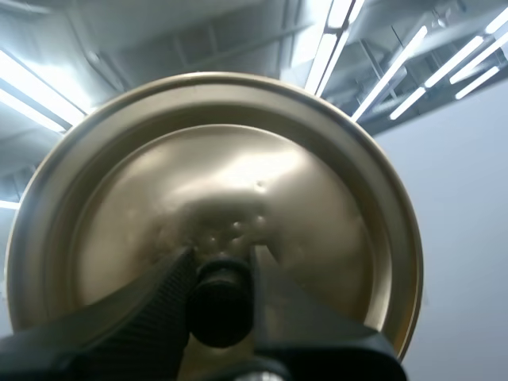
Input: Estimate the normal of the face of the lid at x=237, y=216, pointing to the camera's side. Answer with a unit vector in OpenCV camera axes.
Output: [0.03, 0.03, -1.00]
